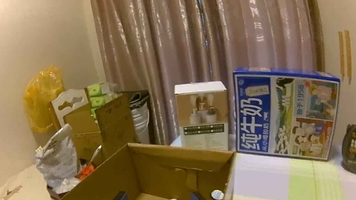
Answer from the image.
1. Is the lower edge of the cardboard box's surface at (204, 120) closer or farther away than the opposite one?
Farther away.
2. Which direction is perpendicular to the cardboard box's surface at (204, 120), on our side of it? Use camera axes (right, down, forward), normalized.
(-0.03, 0.25, -0.97)
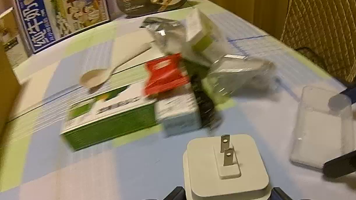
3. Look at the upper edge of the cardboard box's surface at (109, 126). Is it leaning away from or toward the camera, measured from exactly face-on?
Toward.
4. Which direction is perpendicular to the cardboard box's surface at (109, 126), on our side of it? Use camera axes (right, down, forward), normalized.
(0.20, 0.51, -0.84)
